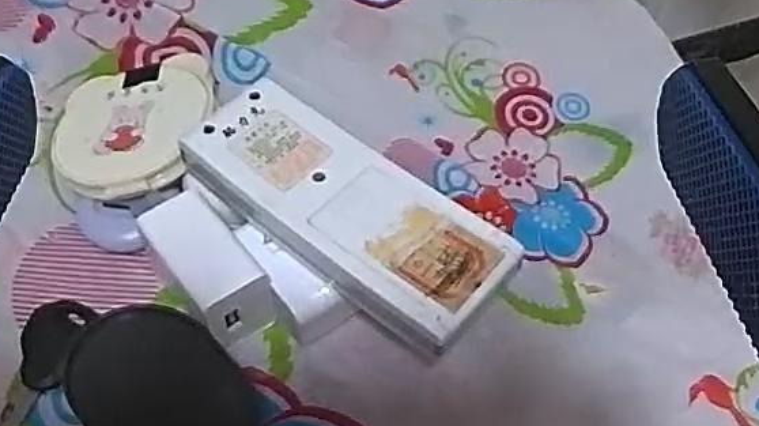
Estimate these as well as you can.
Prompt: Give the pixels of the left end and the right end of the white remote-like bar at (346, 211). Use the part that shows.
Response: (219, 98) and (477, 317)

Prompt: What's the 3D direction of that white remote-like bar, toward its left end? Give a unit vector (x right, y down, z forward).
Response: [-0.70, -0.59, 0.40]

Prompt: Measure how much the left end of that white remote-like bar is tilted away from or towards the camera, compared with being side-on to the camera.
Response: 26 degrees away from the camera

